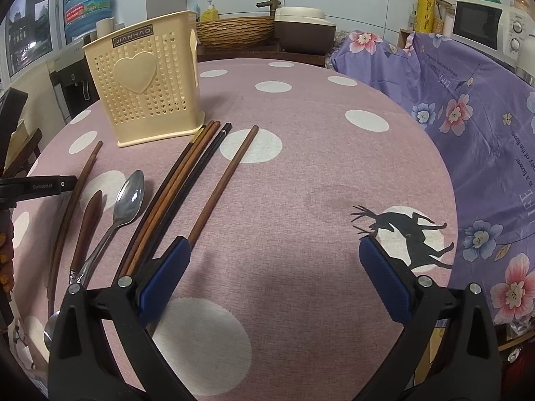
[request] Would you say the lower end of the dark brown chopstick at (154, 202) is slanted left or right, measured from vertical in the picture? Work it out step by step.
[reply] Ends: lower (114, 285); upper (204, 124)
Result: left
